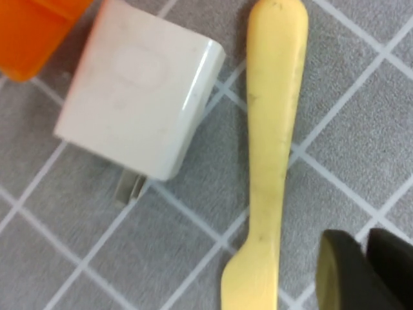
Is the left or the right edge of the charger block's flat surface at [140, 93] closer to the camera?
right
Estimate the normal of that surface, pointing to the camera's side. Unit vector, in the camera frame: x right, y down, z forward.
x=-0.10, y=0.01, z=-0.99
